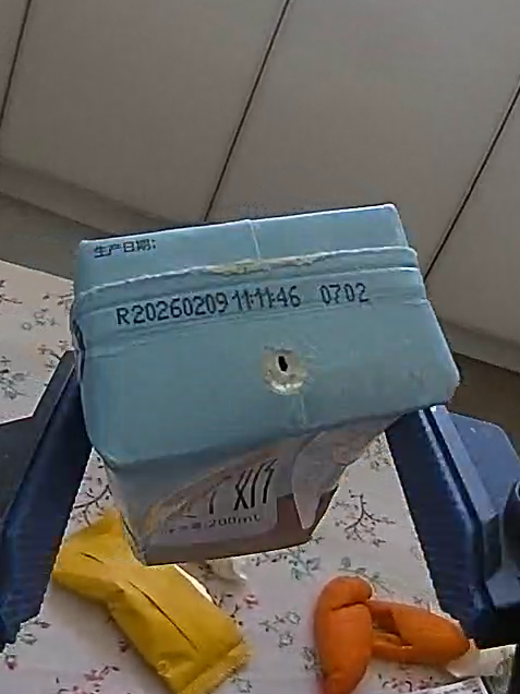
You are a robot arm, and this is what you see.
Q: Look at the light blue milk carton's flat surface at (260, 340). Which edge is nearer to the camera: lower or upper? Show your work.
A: Normal (right, down, forward): [0.10, -0.36, -0.93]
Result: lower
